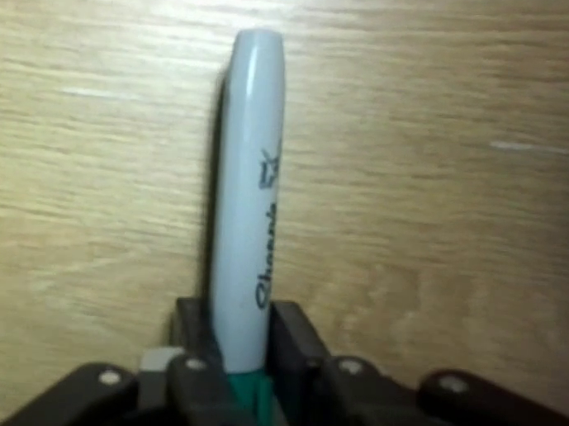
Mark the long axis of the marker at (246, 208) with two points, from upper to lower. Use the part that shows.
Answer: (258, 29) and (235, 374)
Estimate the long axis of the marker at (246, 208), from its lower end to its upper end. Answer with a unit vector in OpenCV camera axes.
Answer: [0.05, -0.99, 0.09]
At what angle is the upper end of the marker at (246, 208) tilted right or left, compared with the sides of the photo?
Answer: Right by 4°
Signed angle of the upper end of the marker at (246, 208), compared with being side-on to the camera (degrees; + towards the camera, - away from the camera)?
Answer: -6
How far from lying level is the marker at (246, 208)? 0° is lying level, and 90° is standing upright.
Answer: 9°
